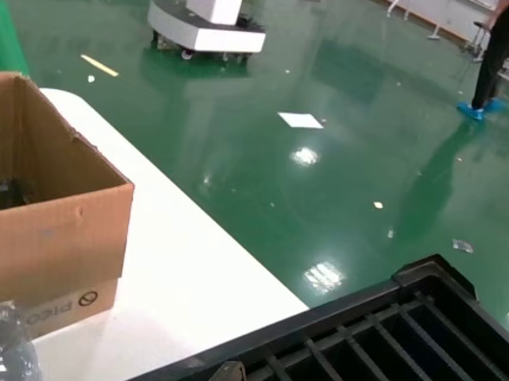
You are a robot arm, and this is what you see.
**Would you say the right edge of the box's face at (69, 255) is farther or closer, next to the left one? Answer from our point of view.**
Farther.

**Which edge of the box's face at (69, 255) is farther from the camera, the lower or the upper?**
Lower.

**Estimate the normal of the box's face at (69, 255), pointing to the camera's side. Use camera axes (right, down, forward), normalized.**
x=0.62, y=0.56, z=-0.56

